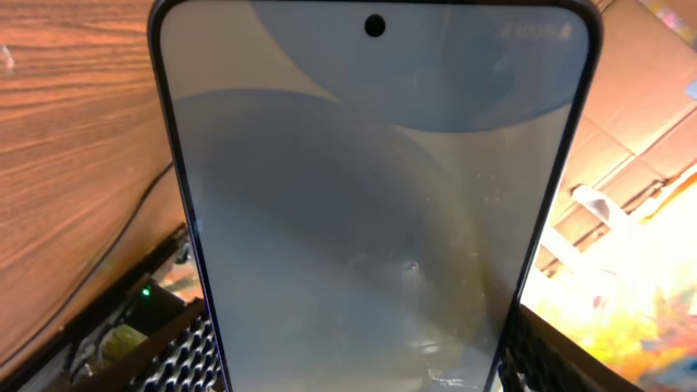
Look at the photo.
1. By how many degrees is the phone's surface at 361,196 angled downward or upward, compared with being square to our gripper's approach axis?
1 deg up.
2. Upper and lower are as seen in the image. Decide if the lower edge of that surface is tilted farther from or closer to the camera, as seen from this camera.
Farther.
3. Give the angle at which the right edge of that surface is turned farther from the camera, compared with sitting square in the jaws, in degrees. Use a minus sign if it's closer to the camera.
-1
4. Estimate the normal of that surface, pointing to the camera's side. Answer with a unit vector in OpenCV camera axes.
[-0.03, 0.42, -0.91]
